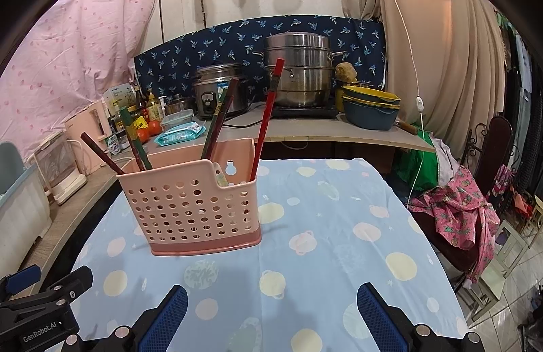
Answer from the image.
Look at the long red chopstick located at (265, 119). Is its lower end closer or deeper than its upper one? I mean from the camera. Deeper
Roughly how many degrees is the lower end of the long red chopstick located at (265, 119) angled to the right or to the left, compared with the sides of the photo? Left by 13°
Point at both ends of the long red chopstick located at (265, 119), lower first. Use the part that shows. (252, 181) and (281, 58)
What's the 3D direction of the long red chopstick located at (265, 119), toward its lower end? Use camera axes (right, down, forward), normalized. [-0.22, 0.85, 0.47]
